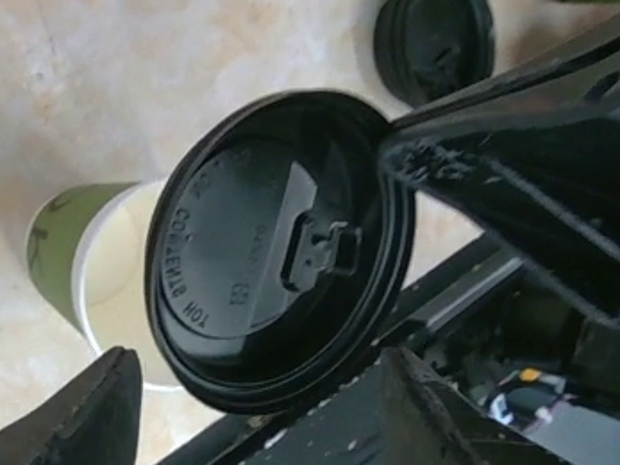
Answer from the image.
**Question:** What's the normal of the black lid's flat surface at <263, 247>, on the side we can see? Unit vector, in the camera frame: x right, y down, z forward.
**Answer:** [0.61, 0.24, -0.76]

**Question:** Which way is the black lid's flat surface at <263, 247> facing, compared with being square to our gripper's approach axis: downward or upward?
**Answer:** Up.

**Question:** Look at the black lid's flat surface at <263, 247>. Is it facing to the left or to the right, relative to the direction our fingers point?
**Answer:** Right.

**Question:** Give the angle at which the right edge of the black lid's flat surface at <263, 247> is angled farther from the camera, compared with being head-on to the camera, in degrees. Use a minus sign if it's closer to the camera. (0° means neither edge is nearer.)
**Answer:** 36

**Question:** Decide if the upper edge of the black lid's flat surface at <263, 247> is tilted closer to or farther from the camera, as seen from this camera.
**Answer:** Closer.

